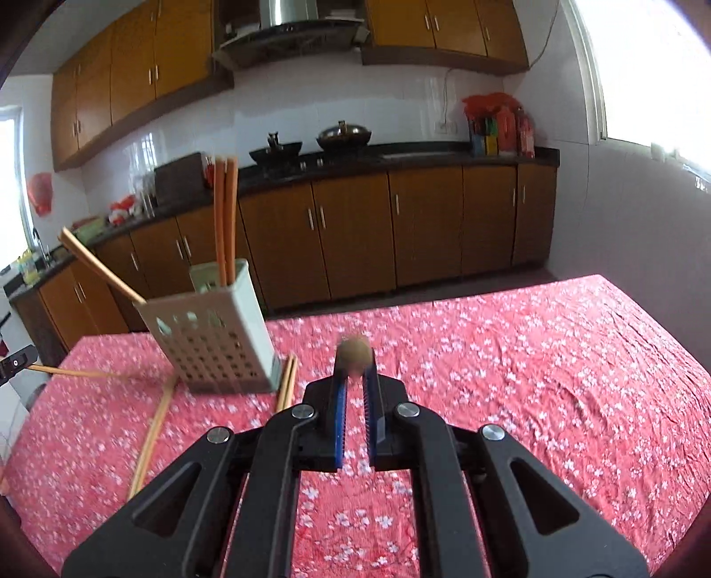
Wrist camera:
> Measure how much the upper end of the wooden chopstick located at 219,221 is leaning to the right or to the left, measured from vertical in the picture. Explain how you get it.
Ends: upper 221,157; lower 222,286
Result: 1° left
